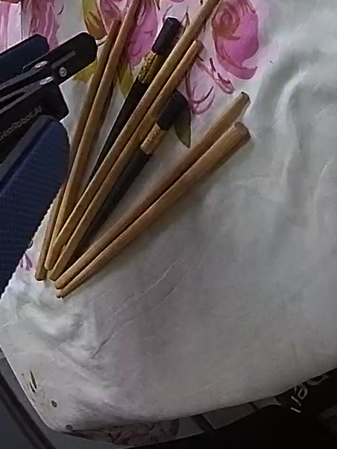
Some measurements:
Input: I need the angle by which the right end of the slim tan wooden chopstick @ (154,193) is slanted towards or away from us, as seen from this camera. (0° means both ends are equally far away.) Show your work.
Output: Ends: right (249,97); left (56,284)
Axis, left to right (right, down, forward): x=0.53, y=-0.48, z=-0.70
Result: towards by 48°
